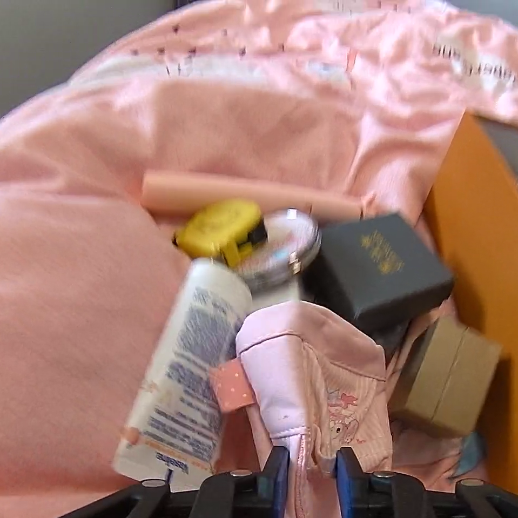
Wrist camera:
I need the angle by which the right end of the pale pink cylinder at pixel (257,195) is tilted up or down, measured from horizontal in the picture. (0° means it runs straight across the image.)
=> 5° down.
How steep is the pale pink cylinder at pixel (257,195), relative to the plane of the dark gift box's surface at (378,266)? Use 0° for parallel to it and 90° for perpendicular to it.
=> 15°.
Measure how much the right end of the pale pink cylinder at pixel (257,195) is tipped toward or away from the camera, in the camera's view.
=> 16° away.
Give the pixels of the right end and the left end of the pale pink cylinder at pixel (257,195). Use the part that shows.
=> (372,209) and (141,190)
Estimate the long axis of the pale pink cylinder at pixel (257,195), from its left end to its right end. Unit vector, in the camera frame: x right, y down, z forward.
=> x=0.96, y=0.04, z=0.27
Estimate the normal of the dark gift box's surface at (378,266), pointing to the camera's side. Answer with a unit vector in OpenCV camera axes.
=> x=-0.04, y=-0.67, z=-0.74
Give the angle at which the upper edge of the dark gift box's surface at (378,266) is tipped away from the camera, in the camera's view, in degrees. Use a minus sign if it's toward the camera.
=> 42
